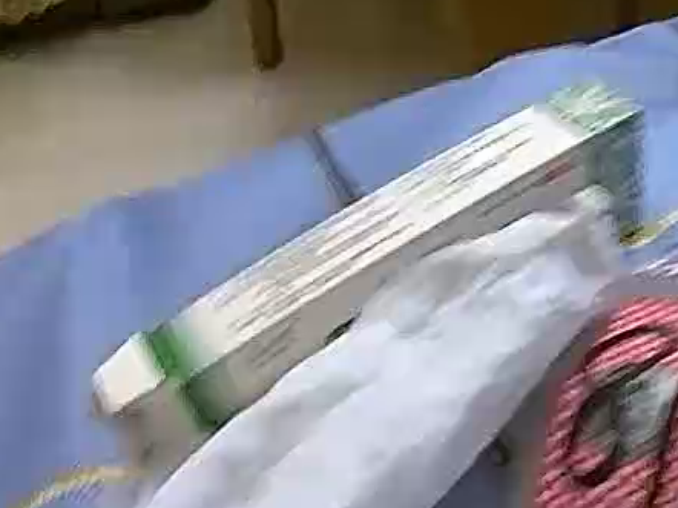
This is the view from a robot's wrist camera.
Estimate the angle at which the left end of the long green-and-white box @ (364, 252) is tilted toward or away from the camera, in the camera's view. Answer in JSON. {"direction": "toward", "degrees": 17}
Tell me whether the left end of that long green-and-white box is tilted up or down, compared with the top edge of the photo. Down
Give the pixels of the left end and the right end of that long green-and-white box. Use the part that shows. (114, 428) and (629, 94)
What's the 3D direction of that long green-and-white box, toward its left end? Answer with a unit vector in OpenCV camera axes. [-0.83, 0.51, -0.23]
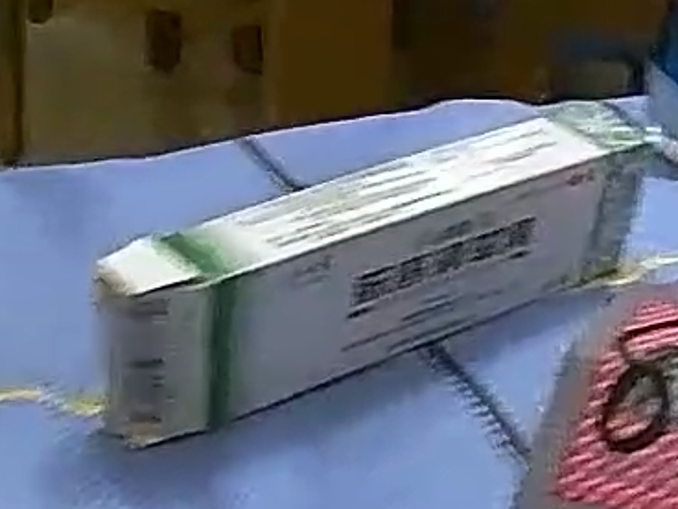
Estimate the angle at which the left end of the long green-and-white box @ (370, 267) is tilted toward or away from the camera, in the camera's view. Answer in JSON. {"direction": "toward", "degrees": 34}
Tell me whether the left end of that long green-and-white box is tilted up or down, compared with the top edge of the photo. Down
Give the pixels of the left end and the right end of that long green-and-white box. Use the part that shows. (89, 382) and (652, 162)
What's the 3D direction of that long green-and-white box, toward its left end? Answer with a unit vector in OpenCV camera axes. [-0.81, 0.32, -0.50]
